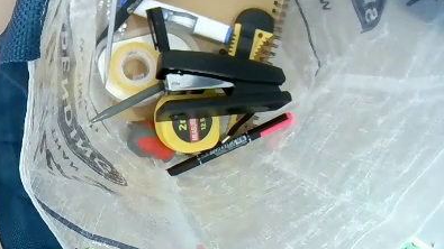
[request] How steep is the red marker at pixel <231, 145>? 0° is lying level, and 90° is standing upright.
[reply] 17°
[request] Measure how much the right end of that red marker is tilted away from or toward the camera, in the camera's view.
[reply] 0°
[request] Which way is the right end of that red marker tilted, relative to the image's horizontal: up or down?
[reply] up
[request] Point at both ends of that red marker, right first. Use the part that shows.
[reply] <292, 117> and <169, 173>
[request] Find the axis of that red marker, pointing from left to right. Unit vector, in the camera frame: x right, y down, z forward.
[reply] x=0.91, y=-0.42, z=0.00
